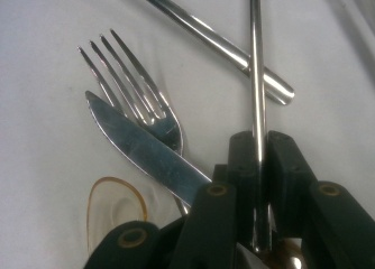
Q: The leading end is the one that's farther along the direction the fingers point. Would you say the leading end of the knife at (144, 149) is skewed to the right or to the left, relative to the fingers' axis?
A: left
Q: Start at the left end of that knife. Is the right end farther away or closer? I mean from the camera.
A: closer
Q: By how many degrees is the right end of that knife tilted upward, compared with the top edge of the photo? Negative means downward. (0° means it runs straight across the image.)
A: -39
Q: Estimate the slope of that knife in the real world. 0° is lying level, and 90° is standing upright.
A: 2°
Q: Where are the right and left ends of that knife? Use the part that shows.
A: (199, 194) and (80, 97)
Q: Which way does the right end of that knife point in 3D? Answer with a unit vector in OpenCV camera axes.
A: (0.75, 0.58, -0.32)
